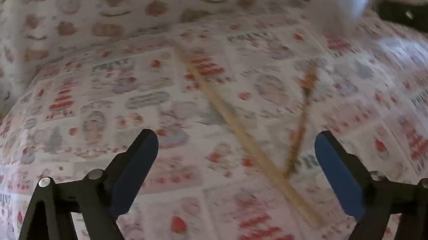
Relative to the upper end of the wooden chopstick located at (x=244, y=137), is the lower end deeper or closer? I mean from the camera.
closer

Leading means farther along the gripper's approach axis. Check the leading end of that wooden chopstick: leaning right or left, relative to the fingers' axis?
left

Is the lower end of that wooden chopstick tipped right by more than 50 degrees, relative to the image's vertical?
no

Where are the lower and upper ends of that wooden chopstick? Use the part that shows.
(x=319, y=226) and (x=174, y=43)

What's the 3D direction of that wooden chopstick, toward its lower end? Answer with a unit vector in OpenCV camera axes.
(0.50, 0.72, -0.49)

